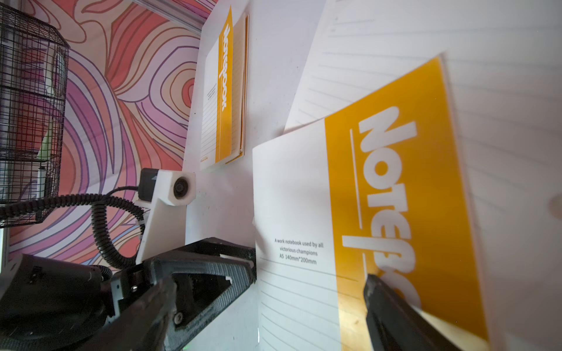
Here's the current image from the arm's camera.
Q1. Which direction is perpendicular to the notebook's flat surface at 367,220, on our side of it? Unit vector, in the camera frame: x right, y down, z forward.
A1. x=-0.78, y=-0.11, z=-0.62

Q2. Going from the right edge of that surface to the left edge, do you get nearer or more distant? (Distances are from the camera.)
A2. More distant

